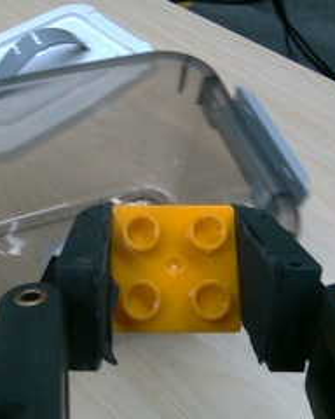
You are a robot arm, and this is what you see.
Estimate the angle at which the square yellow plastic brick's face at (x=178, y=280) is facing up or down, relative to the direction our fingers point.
up by 30 degrees
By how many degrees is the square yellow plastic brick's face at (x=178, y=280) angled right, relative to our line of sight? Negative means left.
-1
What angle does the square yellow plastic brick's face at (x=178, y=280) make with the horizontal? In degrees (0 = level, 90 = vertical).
20 degrees
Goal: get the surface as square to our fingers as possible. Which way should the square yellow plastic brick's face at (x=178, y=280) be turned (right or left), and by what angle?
turn it right by 8 degrees
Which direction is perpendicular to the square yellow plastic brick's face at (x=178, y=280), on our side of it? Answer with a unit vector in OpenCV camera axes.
x=-0.04, y=-0.23, z=-0.97
